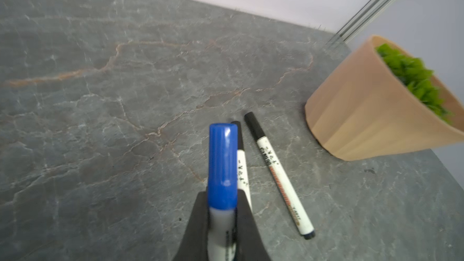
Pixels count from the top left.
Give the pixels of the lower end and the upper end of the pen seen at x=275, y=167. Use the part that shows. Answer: x=311, y=238 and x=247, y=113
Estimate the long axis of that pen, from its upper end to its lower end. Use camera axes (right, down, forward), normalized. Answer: [0.42, 0.87, -0.25]
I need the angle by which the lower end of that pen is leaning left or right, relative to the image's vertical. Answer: 27° right
